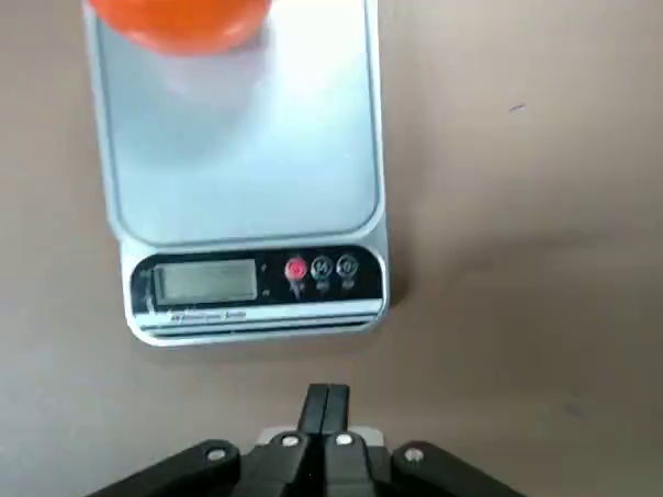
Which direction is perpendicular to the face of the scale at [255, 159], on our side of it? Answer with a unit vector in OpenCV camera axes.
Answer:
x=0.05, y=0.02, z=-1.00
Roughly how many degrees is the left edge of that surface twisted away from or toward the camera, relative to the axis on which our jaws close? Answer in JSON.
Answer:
{"direction": "toward", "degrees": 7}
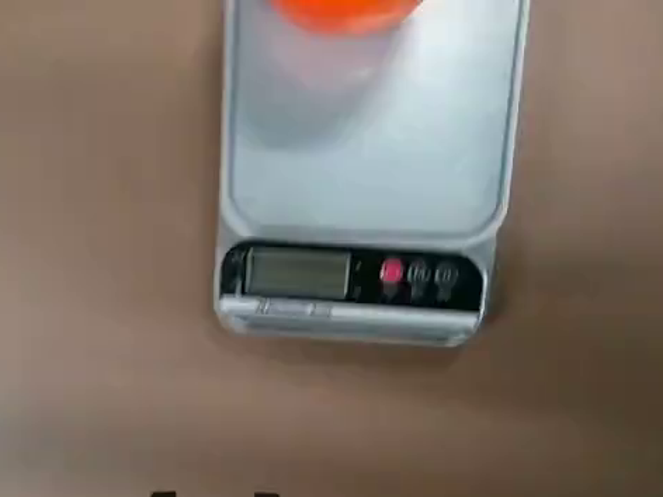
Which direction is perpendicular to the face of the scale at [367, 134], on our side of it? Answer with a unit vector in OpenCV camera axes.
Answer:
x=0.09, y=0.00, z=-1.00
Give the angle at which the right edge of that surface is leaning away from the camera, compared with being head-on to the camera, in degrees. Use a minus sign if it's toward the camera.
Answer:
8
